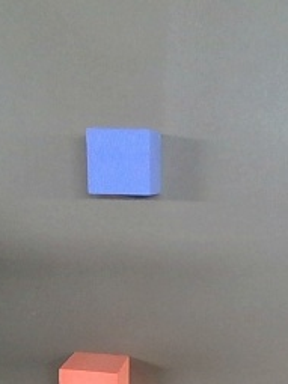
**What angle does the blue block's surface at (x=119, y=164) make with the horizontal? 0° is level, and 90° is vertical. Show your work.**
Normal (right, down, forward): x=-0.22, y=0.05, z=-0.97
Up: x=-0.20, y=0.04, z=-0.98
Result: 1 degree

